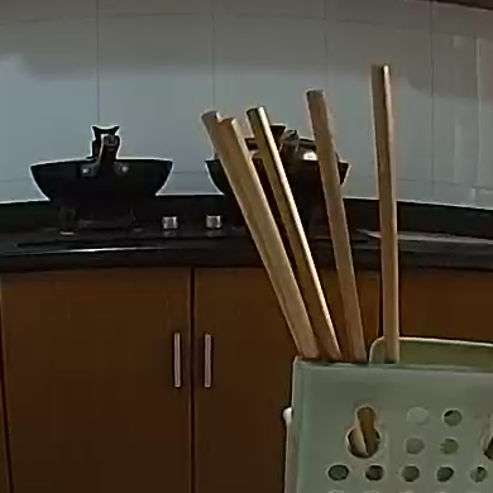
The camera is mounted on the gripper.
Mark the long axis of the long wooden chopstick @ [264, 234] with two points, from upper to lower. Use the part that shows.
[213, 109] and [312, 361]
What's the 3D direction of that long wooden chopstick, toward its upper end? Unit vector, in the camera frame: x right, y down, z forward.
(-0.34, -0.86, -0.39)
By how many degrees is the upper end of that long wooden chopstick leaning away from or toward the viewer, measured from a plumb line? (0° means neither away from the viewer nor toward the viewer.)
22° toward.
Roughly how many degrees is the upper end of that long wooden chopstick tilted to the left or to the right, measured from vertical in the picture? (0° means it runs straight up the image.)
21° left.
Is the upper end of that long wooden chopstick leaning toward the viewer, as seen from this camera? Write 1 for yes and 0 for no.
1
